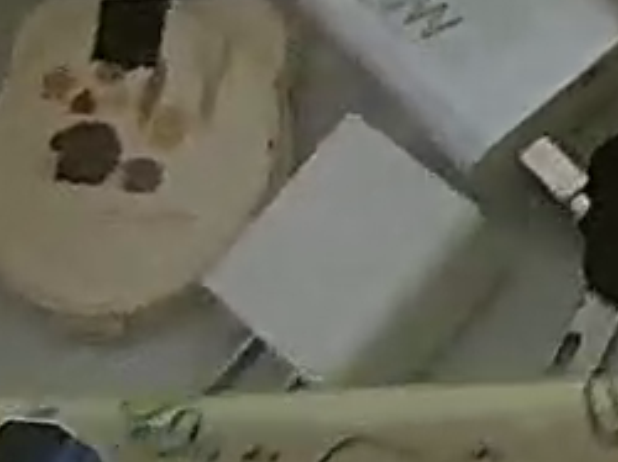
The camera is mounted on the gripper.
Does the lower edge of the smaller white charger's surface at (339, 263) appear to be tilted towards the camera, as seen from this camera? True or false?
true
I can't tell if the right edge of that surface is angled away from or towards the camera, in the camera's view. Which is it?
towards the camera
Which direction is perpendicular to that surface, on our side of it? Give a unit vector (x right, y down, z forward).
[-0.36, -0.39, -0.85]
